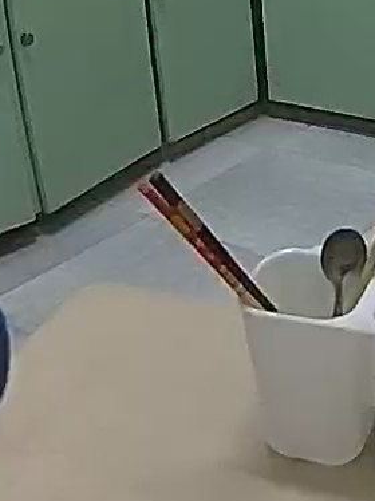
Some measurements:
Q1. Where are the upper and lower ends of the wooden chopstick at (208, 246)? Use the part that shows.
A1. (147, 177) and (270, 314)

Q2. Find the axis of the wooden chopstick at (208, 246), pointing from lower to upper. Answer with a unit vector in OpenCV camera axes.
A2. x=-0.59, y=-0.64, z=-0.49

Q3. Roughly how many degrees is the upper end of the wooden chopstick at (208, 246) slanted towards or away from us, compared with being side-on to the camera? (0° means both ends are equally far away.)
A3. Towards by 31°

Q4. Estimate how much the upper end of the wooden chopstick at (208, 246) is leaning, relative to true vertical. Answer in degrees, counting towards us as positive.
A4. 6

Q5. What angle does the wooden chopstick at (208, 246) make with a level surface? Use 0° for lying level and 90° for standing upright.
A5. 60°

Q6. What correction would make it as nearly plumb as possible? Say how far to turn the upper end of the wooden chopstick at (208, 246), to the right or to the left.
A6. Turn it right by 29°

